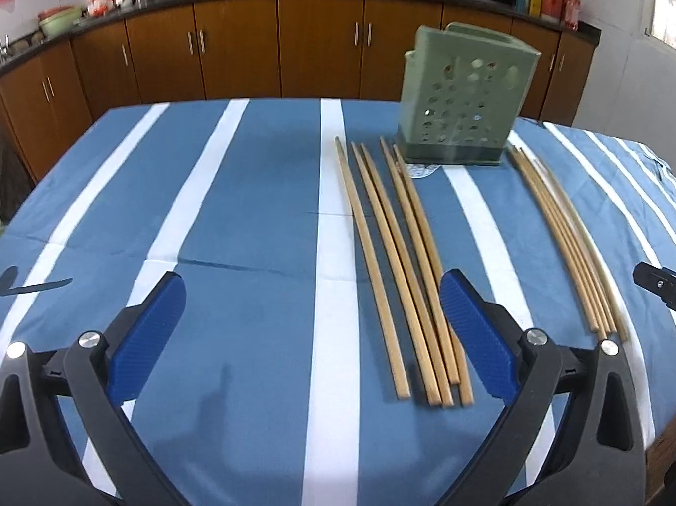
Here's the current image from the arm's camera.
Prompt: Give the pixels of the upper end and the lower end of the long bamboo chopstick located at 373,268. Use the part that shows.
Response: 336,136 and 404,398

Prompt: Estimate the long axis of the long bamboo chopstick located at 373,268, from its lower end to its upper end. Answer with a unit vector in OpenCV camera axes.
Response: x=-0.14, y=-0.78, z=0.61

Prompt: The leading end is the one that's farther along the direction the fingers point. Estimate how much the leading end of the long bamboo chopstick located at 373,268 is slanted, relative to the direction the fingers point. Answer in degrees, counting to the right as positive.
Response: -5

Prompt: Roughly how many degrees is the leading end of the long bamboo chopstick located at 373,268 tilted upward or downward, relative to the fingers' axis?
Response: 25° upward

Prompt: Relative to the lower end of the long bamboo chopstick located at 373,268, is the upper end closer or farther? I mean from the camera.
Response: farther

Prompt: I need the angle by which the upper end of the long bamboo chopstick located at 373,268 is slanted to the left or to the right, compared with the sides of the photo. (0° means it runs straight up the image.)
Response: 15° to the left

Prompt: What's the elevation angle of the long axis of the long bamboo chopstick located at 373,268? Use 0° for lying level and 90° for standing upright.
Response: 1°

